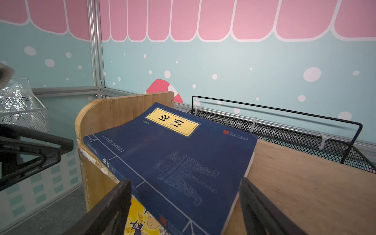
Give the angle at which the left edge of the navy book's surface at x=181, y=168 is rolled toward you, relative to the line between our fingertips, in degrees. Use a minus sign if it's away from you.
0
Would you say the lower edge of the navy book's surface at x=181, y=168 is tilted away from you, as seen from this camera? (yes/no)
no
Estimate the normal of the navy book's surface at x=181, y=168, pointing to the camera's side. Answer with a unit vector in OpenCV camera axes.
x=0.01, y=-0.89, z=-0.45
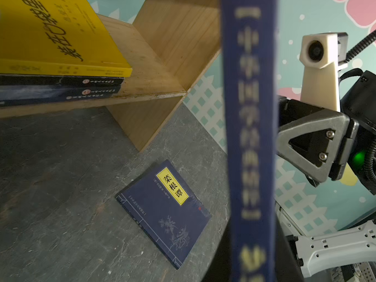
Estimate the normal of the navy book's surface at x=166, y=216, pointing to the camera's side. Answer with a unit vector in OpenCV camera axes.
x=0.50, y=-0.53, z=-0.68
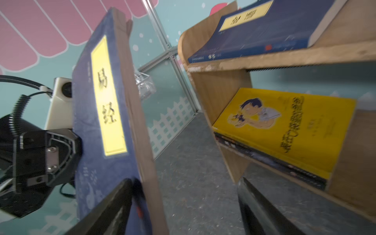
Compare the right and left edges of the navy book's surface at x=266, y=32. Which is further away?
left
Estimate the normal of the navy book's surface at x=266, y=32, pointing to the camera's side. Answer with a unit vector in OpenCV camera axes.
x=-0.52, y=-0.64, z=-0.57
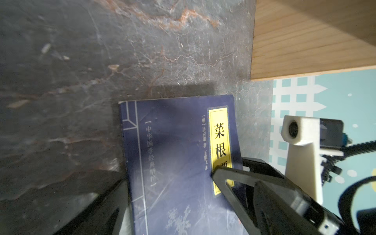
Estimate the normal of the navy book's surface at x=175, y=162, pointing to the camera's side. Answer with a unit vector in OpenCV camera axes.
x=0.60, y=0.03, z=-0.80
